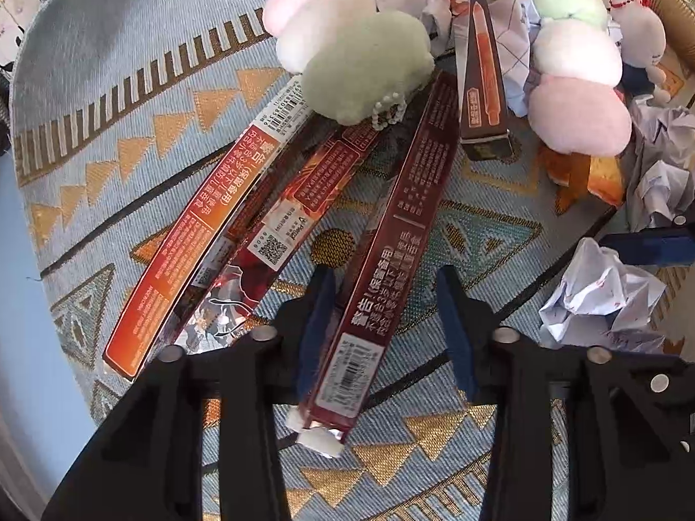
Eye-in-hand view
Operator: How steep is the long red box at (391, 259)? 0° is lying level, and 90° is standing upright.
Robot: 5°
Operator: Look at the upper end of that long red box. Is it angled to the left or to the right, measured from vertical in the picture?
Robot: to the right
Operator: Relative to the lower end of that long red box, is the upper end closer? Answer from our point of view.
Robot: no
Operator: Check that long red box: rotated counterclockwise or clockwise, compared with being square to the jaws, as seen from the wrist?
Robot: clockwise
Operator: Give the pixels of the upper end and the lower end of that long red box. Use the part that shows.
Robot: (457, 76) and (318, 437)
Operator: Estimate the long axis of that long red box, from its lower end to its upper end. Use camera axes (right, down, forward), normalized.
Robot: [0.39, -0.91, 0.17]
